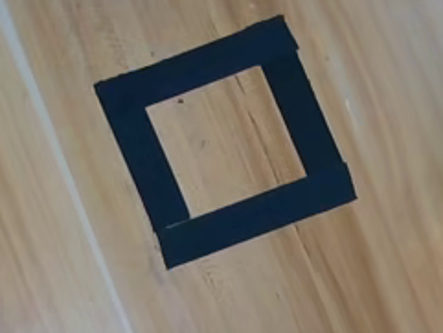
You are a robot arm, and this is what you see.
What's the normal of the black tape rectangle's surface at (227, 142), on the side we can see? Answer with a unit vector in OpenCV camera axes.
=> [0.07, -0.35, -0.93]
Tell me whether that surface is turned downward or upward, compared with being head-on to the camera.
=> Upward.
